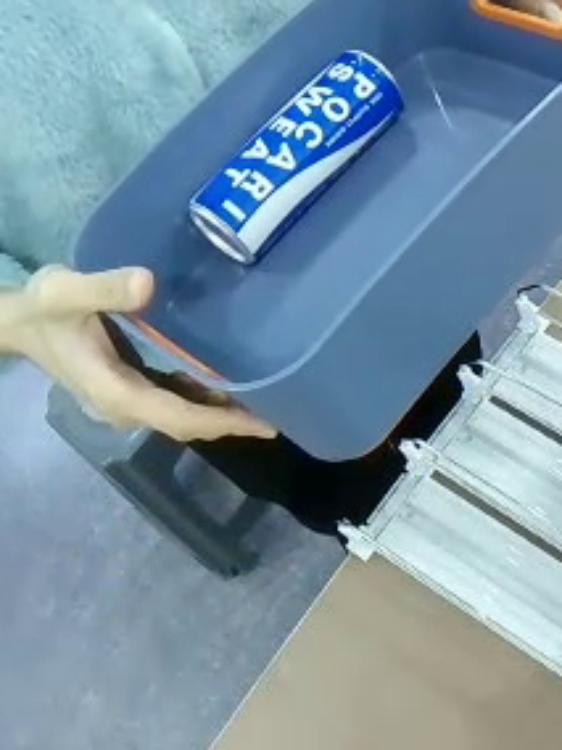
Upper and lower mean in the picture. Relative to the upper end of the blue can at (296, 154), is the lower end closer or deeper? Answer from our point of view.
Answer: Closer.
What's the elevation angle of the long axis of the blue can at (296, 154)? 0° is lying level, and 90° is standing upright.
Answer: 0°.
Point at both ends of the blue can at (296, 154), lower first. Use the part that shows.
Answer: (214, 244) and (382, 67)
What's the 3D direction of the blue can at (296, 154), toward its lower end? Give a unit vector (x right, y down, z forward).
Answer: x=-0.62, y=0.77, z=-0.14
